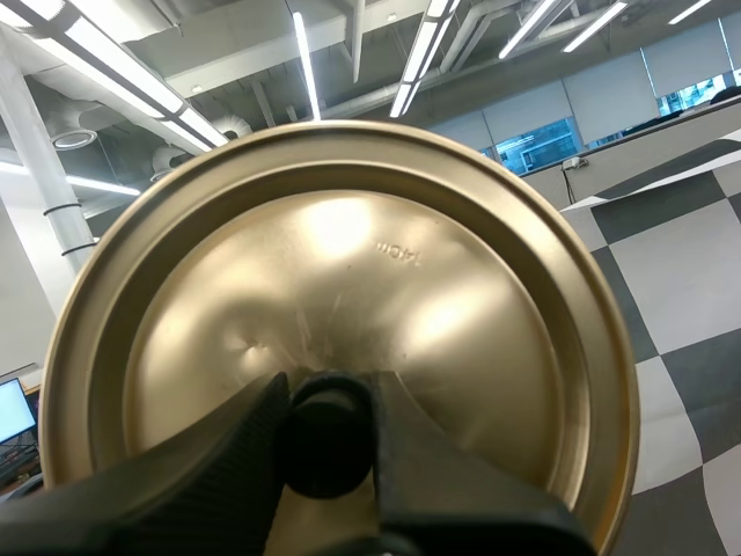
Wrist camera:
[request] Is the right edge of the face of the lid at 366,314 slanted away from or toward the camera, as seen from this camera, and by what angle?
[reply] Toward by 4°
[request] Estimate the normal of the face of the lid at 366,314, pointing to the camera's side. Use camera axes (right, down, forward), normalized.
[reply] x=-0.06, y=-0.09, z=-0.99
